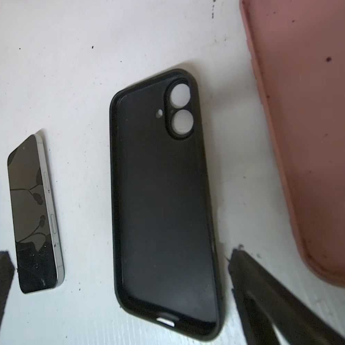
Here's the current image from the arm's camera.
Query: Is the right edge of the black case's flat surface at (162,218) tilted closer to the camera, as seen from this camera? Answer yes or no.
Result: yes
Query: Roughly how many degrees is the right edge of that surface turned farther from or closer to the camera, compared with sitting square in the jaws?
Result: closer by 40°
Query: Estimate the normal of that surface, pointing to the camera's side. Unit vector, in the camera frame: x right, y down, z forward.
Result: [-0.46, -0.02, -0.89]
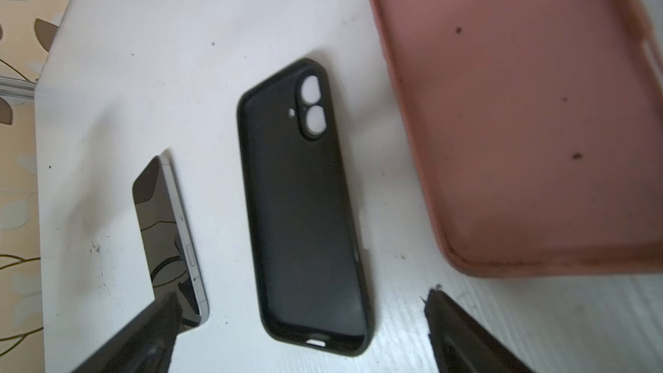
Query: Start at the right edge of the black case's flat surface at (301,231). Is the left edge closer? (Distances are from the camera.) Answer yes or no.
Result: no
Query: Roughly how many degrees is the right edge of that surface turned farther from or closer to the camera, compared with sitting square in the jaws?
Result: closer by 37°
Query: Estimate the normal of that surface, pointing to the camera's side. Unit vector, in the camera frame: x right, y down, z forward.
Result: [-0.50, 0.05, -0.87]
